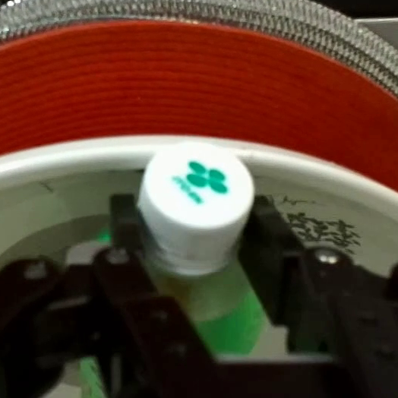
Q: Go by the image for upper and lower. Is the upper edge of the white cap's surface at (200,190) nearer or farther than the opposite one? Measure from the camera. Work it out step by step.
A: Normal (right, down, forward): (0.18, -0.61, -0.77)
Result: Farther.
